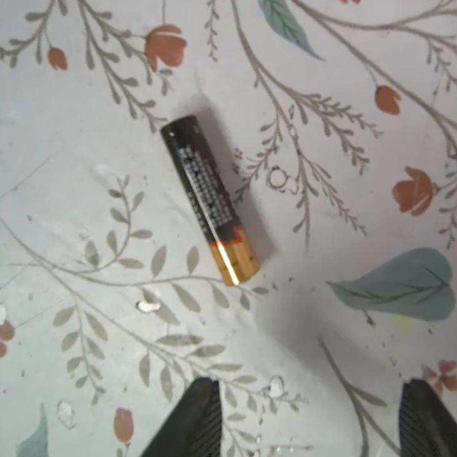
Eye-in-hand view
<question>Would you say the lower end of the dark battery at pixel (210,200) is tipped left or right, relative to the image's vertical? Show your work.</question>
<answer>Ends: lower (245,280); upper (175,120)
Result: right</answer>
